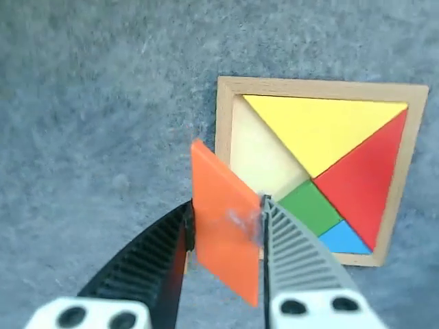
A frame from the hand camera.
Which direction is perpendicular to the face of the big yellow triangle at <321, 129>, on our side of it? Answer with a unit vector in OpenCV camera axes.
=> [-0.02, 0.29, -0.96]
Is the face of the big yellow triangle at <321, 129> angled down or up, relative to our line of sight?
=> Down.
